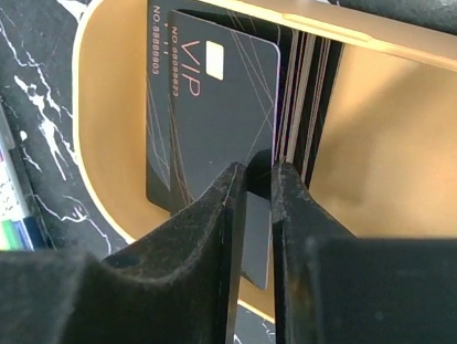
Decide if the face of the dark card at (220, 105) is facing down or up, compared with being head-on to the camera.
Down

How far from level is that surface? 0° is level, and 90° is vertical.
8°

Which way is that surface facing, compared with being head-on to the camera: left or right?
Left

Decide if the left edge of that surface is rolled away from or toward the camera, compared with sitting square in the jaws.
Away

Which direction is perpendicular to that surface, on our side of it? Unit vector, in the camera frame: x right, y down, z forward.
[-0.64, 0.37, -0.68]

